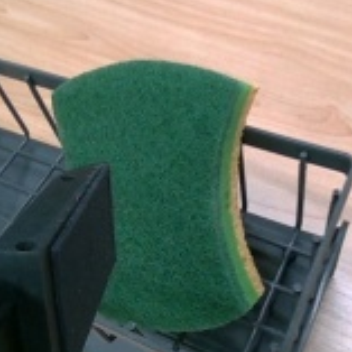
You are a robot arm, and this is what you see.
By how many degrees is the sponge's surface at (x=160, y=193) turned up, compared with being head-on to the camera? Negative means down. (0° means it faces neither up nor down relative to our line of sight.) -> -9
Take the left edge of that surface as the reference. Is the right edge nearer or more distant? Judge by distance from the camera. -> nearer
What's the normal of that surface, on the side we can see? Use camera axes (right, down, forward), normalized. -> [-0.41, 0.10, -0.91]
